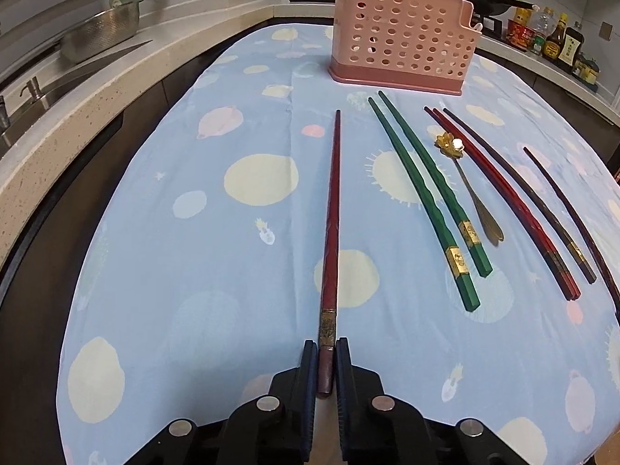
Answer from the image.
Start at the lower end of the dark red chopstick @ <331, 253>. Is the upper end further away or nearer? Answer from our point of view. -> Further away
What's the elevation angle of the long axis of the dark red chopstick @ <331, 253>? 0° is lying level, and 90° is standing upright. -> 1°
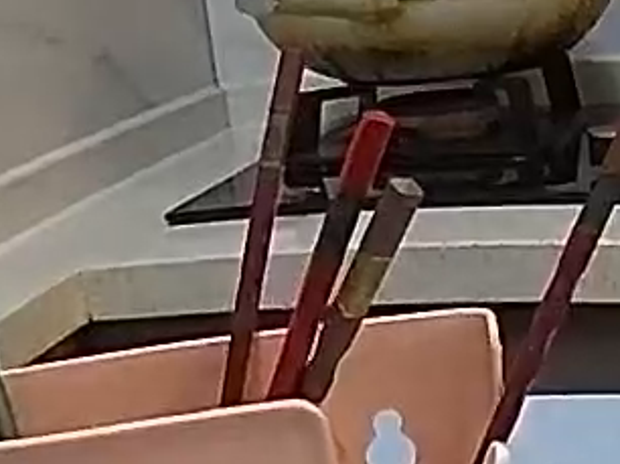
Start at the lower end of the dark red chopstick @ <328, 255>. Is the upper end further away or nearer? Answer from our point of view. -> Nearer
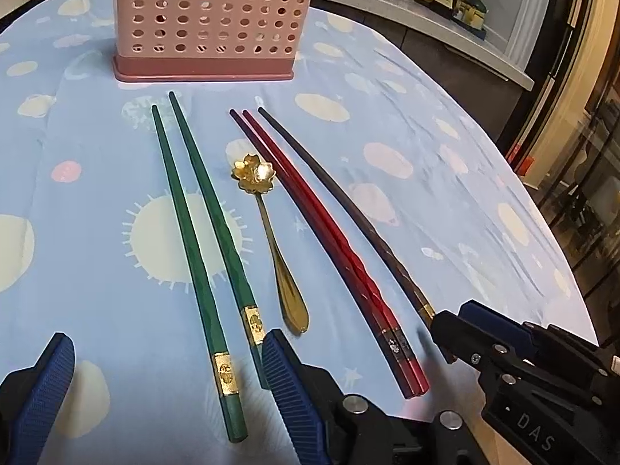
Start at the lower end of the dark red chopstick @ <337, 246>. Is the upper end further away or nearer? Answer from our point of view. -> Further away
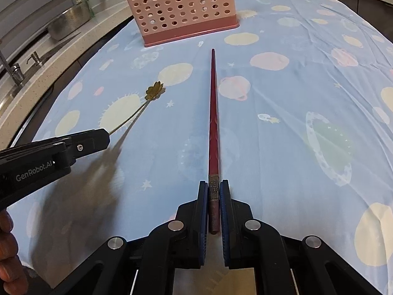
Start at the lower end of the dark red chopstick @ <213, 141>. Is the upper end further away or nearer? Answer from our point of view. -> Further away
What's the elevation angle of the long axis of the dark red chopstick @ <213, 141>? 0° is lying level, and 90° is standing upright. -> 4°
